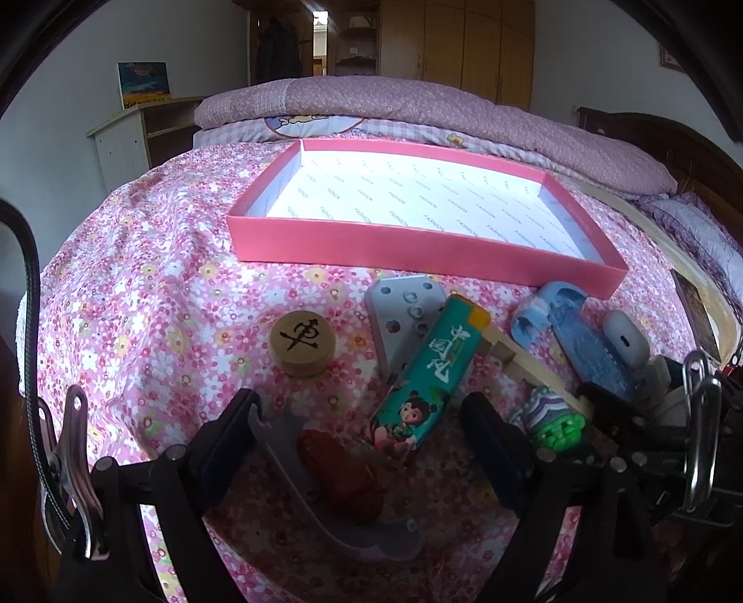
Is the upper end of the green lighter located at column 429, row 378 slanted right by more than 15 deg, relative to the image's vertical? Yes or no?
yes
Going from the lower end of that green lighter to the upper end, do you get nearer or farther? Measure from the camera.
farther
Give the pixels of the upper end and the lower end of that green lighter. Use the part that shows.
column 471, row 301 and column 382, row 453
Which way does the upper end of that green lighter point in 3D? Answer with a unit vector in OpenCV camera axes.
[0.55, -0.71, 0.44]
